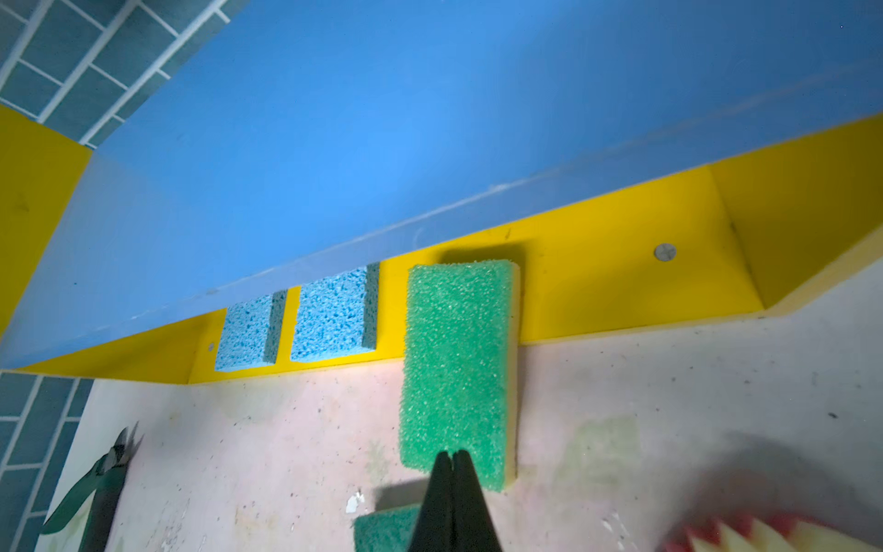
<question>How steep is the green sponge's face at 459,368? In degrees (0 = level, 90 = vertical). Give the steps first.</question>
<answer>Normal (right, down, forward): x=-0.43, y=-0.26, z=-0.86
Up: x=-0.48, y=-0.35, z=-0.81
Result: 6 degrees.</answer>
